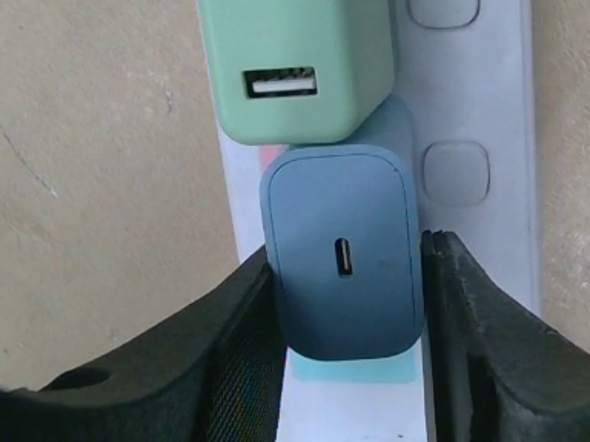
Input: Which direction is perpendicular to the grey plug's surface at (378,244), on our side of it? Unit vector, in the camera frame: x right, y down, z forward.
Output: [-0.17, 0.36, -0.92]
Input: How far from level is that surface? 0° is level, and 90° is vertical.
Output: 9°
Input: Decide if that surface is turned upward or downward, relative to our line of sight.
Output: Down
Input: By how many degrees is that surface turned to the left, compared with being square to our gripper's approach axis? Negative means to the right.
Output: 2
